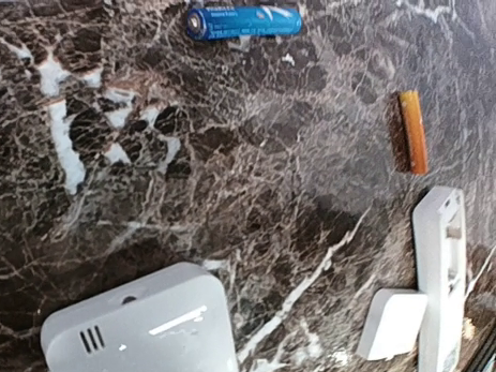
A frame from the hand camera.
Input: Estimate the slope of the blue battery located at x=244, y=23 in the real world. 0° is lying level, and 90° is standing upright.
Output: 1°
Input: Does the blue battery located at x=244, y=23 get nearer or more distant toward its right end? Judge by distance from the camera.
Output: more distant
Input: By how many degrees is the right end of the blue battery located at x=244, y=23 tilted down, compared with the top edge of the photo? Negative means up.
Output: -1
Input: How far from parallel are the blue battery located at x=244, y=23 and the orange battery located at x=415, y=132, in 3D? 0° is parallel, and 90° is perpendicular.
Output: 85°
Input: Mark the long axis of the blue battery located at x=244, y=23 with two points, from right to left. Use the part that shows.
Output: x=301, y=24 and x=187, y=26
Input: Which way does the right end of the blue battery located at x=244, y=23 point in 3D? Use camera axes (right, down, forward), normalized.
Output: (0.80, -0.25, 0.55)
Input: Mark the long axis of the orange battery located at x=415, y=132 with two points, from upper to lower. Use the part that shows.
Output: x=407, y=91 and x=420, y=174
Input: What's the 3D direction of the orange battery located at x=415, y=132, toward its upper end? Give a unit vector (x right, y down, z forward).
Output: (-0.24, -0.94, -0.25)
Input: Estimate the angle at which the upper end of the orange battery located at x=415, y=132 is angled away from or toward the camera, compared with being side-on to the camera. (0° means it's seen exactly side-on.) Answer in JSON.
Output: {"direction": "toward", "degrees": 11}
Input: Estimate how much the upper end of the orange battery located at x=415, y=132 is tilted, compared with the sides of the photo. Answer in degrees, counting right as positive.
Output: -8
